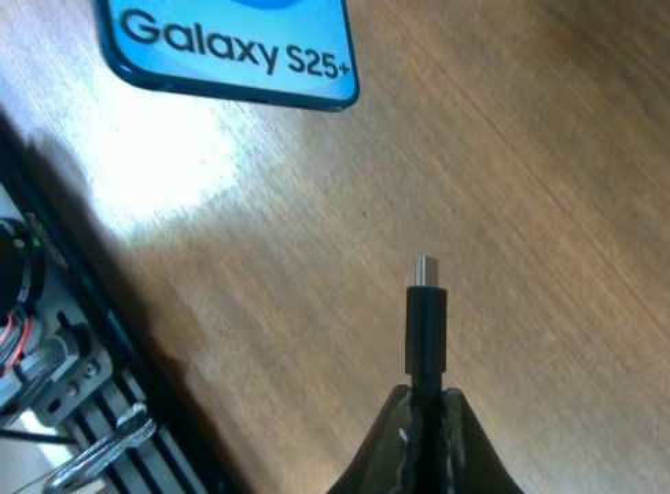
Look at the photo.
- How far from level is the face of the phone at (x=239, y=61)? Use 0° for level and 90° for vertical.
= 58°.
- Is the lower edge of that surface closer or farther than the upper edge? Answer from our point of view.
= Closer.
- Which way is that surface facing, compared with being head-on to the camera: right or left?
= Right.
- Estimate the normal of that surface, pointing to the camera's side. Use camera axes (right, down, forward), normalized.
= x=0.53, y=-0.11, z=-0.84
